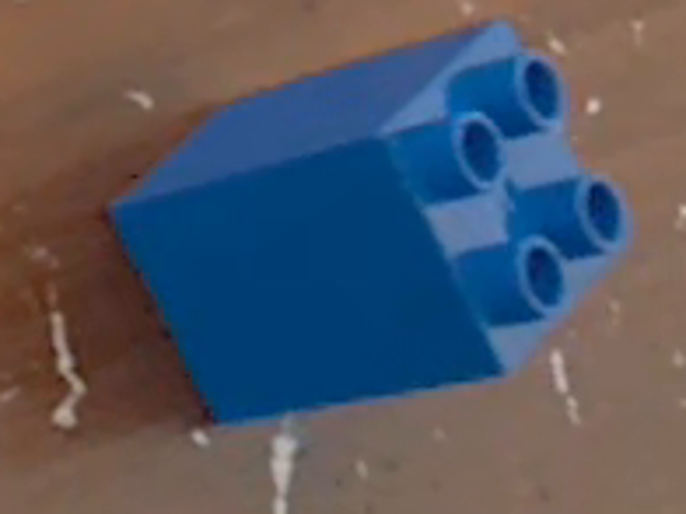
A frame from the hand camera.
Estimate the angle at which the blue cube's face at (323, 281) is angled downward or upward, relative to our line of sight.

Downward by 30°.

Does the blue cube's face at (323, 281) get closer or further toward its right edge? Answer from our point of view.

Closer.

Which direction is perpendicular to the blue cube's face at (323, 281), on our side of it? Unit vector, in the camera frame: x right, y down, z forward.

(-0.37, 0.46, -0.81)

